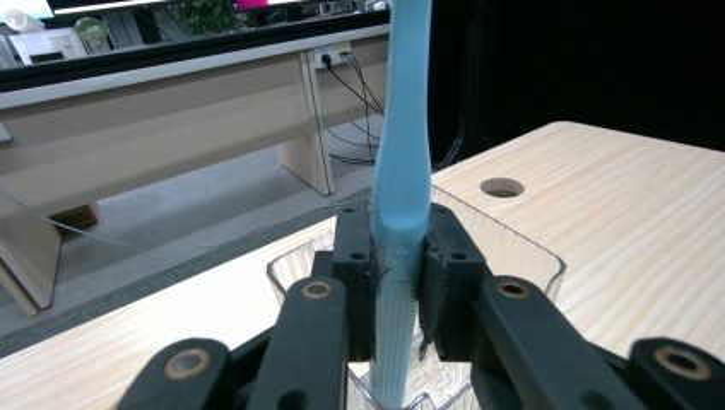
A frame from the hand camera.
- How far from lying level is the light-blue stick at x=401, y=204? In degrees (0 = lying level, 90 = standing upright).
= 75°
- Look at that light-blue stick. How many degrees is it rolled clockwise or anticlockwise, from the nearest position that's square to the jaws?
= 1° clockwise
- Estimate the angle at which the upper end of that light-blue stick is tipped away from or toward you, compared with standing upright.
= 13° away
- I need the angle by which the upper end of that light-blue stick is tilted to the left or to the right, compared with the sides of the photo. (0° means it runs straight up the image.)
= 3° right
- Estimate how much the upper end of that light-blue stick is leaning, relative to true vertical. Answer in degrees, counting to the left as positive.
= -7
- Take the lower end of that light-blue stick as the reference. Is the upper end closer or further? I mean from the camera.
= Closer
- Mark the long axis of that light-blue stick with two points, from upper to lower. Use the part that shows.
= x=413, y=0 and x=389, y=407
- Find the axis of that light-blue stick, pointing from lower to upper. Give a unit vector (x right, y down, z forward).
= [0.02, -0.95, -0.31]
